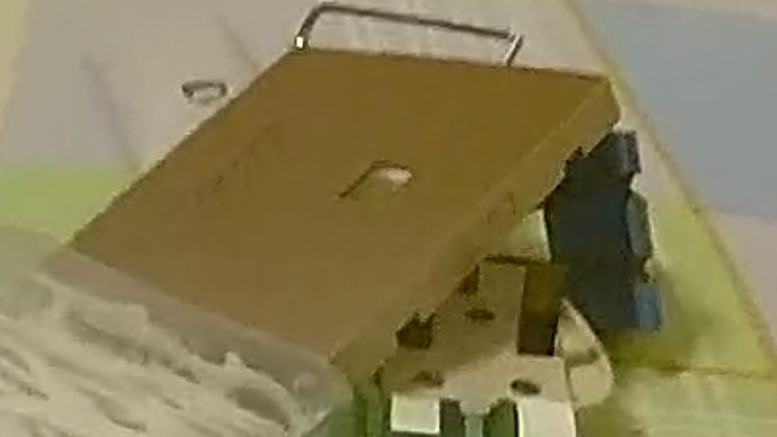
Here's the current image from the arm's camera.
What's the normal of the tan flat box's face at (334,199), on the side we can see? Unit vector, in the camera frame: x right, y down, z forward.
x=-0.30, y=-0.80, z=-0.52
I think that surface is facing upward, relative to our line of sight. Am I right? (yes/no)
Yes.
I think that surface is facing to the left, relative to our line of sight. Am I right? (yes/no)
Yes.
